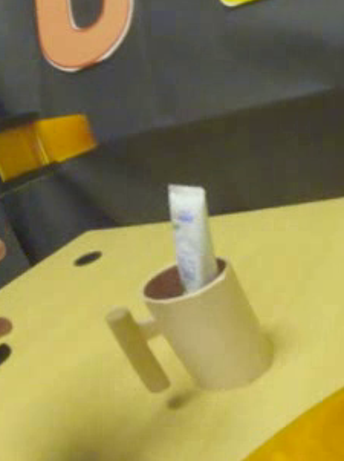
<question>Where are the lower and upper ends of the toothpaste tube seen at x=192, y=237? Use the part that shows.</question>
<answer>x=199, y=291 and x=187, y=184</answer>
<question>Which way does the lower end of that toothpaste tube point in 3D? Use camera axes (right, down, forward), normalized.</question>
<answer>[0.08, 0.96, 0.25]</answer>
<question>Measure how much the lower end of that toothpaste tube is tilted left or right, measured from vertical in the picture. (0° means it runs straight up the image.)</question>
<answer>right by 6°</answer>
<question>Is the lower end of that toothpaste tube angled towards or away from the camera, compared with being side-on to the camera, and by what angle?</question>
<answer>away by 16°</answer>
